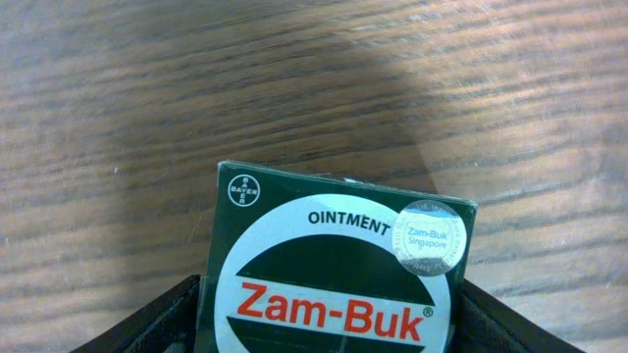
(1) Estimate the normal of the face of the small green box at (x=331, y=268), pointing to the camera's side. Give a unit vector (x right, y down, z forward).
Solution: x=-0.01, y=-0.02, z=-1.00
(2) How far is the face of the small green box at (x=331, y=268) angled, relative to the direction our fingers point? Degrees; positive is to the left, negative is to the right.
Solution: 0
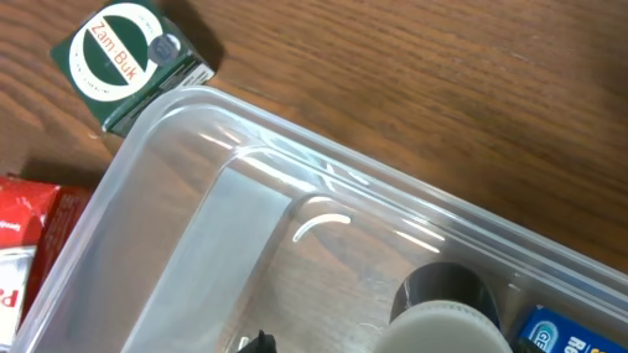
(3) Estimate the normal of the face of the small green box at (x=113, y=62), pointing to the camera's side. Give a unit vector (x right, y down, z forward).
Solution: x=-0.37, y=-0.23, z=-0.90
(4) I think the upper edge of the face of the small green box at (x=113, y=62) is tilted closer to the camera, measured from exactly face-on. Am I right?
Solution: No
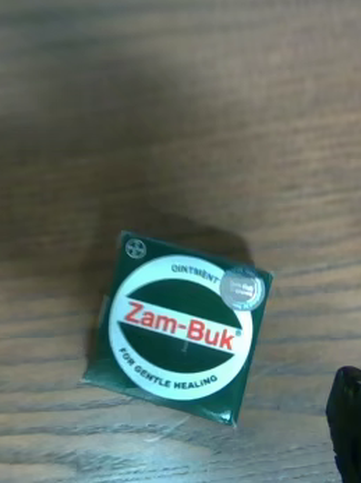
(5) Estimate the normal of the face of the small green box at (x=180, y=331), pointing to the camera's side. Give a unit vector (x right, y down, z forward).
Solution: x=0.10, y=-0.12, z=-0.99
